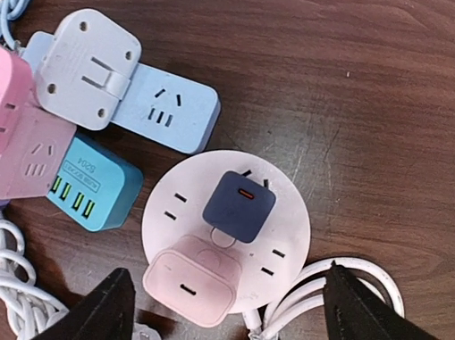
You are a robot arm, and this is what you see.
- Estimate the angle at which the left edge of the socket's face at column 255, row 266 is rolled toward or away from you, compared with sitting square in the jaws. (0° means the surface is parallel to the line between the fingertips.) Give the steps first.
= Normal (right, down, forward): x=-0.10, y=-0.04, z=-0.99
Line between the fingertips: x=1.00, y=-0.02, z=-0.01
Result: Away by 5 deg
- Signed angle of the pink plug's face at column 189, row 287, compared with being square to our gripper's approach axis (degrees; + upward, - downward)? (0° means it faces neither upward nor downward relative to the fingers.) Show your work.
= Normal (right, down, forward): x=-0.10, y=-0.08, z=-0.99
Fingers: x=-0.01, y=-0.53, z=0.85
Result: 37
